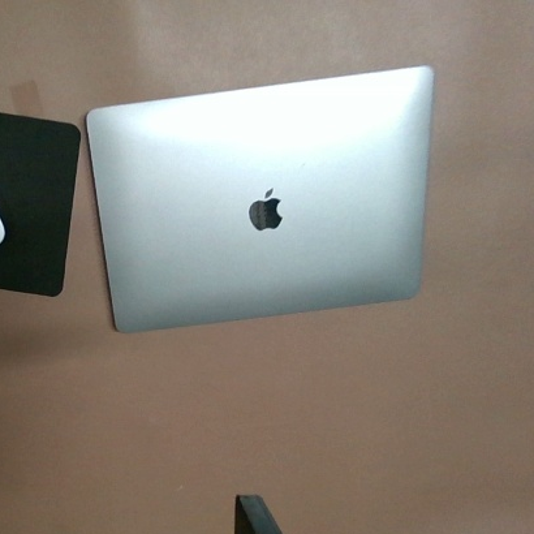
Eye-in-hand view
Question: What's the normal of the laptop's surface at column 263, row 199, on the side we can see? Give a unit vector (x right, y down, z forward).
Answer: [0.28, 0.24, -0.93]

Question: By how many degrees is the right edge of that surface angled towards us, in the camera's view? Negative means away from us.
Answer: -16

